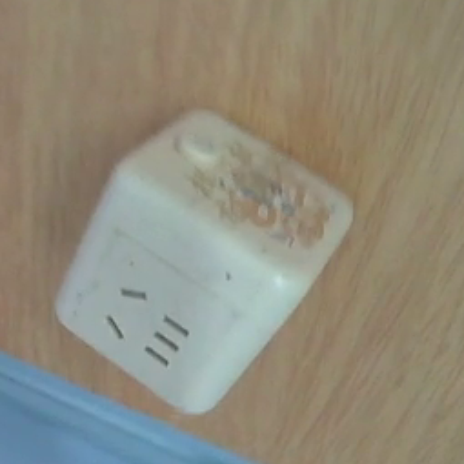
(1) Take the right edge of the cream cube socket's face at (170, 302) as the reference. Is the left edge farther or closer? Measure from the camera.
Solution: farther
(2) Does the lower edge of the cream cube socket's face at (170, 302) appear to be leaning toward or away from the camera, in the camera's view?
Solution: away
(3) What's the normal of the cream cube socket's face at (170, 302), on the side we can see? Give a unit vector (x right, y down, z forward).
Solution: [-0.33, 0.38, -0.86]
